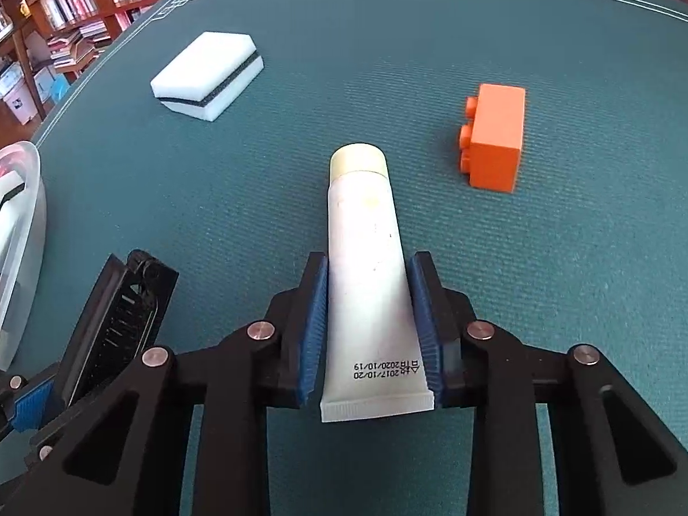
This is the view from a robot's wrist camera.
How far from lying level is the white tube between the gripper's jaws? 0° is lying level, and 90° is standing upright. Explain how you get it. Ends: lower (383, 419); upper (355, 143)
Axis, upper to lower (right, down, forward): x=0.05, y=0.87, z=-0.50
Up: x=-0.19, y=-0.41, z=-0.89
Result: 5 degrees.
